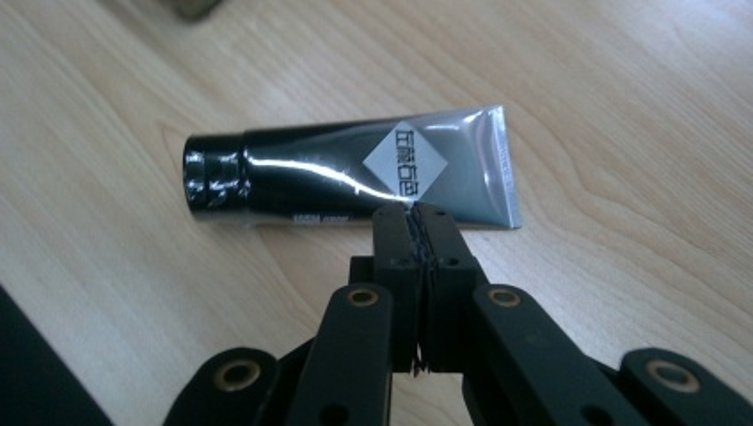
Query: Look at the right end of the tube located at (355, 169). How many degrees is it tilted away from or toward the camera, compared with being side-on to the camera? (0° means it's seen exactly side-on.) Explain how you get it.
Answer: Ends: right (519, 160); left (184, 179)
Axis, left to right (right, down, forward): (0.97, -0.08, 0.22)
Result: away by 12°
